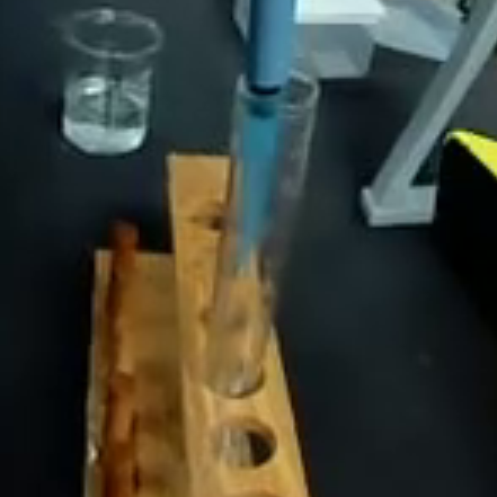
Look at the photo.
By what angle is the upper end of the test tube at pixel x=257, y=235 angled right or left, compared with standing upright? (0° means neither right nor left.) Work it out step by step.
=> Ends: upper x=286, y=73; lower x=224, y=394
Axis, lower to upper (right, down, forward): [0.12, -0.70, -0.71]
Up: [0.17, -0.72, -0.67]
Result: 2 degrees left
